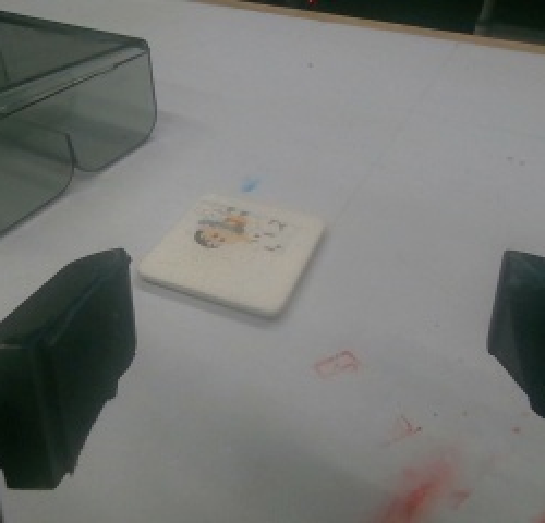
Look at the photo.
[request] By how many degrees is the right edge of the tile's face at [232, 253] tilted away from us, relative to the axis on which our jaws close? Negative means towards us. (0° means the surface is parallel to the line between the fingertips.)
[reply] 0
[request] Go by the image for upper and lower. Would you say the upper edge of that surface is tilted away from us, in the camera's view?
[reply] Yes
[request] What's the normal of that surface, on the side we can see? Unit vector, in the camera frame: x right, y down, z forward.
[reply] x=0.02, y=-0.73, z=-0.68
